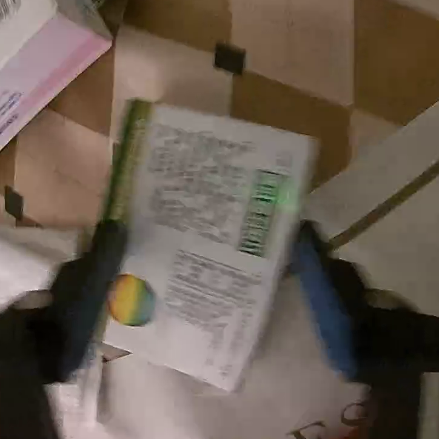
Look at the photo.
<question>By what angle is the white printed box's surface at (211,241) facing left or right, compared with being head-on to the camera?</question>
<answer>Left by 14 degrees.</answer>
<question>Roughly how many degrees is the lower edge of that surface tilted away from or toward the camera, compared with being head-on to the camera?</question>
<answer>Away by 8 degrees.</answer>
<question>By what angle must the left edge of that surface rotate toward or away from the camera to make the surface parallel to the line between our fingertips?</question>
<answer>Turn it toward the camera by 17 degrees.</answer>
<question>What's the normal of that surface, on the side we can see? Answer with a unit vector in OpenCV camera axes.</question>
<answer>x=-0.22, y=0.08, z=-0.97</answer>
